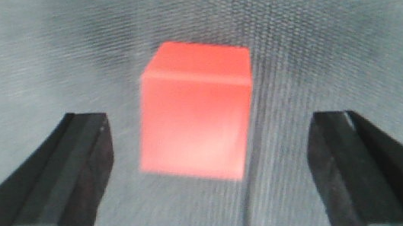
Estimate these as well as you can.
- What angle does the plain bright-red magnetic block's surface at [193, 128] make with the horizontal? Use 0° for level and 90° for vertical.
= 3°
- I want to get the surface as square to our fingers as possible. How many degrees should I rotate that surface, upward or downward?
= Turn it downward by 8°
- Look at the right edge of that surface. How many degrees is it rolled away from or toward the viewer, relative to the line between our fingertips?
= Toward the viewer by 7°
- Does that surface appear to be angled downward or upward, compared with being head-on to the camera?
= Downward
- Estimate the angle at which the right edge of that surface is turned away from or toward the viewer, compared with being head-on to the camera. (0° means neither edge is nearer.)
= Toward the viewer by 8°
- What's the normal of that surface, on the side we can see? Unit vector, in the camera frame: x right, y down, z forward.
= x=-0.11, y=0.42, z=-0.90
